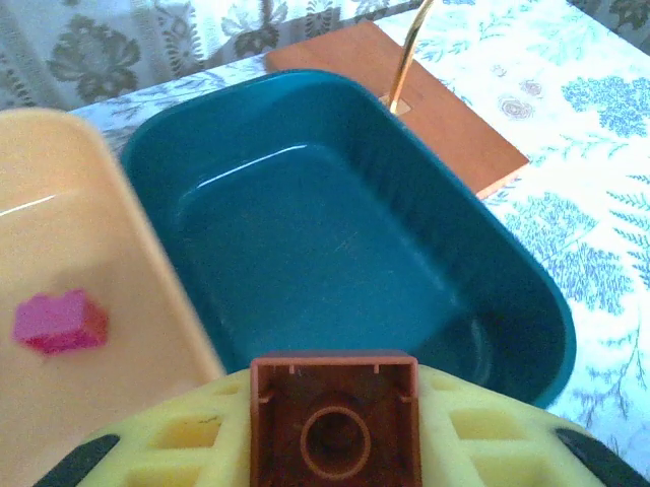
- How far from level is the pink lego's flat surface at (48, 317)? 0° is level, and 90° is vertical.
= 1 degree
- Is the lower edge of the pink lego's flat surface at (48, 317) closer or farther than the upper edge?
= closer
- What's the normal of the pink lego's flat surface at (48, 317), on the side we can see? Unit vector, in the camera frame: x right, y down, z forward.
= x=0.10, y=-0.52, z=-0.85
